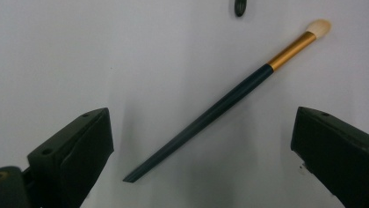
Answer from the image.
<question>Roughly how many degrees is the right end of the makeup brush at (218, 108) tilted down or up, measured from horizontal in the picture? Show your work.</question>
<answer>Ends: right (328, 21); left (125, 183)
Result: 39 degrees up</answer>
